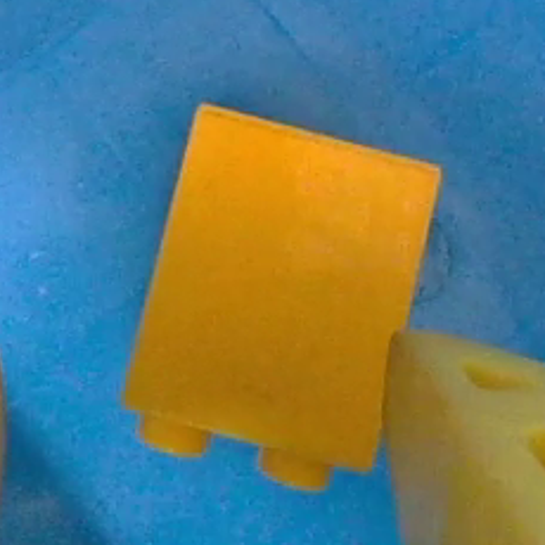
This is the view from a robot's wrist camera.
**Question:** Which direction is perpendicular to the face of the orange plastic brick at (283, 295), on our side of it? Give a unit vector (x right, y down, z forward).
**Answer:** (0.07, 0.13, -0.99)

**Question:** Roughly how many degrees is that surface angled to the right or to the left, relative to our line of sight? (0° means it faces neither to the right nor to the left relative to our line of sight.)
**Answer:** Right by 5 degrees

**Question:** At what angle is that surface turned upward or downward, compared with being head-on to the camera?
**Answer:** Down by 9 degrees

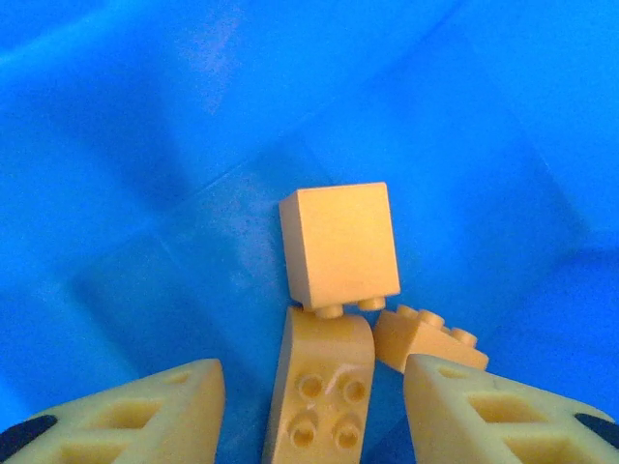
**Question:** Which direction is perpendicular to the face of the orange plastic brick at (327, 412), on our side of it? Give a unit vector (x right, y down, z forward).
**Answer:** (0.22, -0.01, -0.97)

